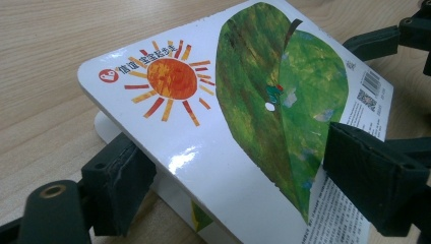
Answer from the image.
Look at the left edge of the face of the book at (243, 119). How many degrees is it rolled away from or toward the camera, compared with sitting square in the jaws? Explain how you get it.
Normal (right, down, forward): x=0.34, y=-0.45, z=-0.82
Line between the fingertips: x=1.00, y=0.00, z=0.00
Result: 20° toward
